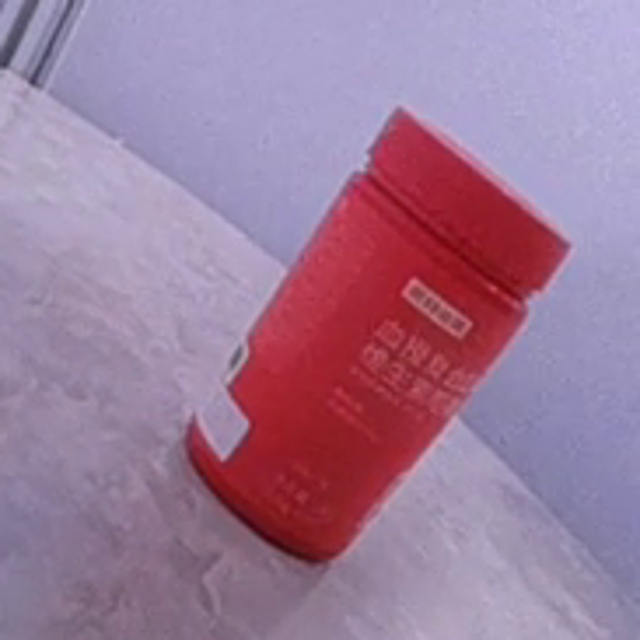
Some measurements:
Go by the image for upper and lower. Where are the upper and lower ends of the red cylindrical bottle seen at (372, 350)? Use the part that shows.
(486, 168) and (251, 526)
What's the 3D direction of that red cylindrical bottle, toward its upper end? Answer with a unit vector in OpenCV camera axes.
x=0.55, y=-0.81, z=-0.19
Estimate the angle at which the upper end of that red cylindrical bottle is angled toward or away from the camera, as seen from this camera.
Toward by 11°
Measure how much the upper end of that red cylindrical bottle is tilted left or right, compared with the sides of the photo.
Right by 33°
